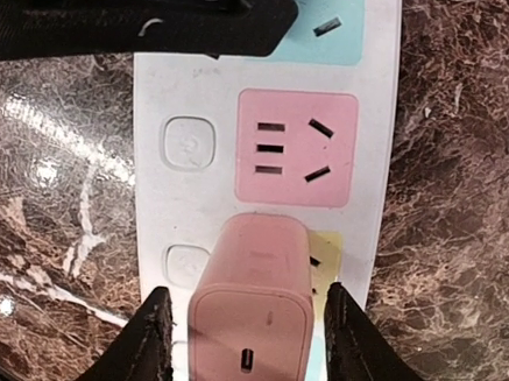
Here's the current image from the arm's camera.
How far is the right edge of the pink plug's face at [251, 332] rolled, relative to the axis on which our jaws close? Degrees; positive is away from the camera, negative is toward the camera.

-6

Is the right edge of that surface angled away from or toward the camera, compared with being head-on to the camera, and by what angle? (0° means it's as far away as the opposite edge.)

8 degrees toward.

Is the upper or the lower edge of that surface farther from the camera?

Lower.

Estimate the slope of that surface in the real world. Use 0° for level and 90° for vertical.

3 degrees.

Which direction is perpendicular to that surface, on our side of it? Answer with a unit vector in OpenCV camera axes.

[-0.10, 0.29, -0.95]

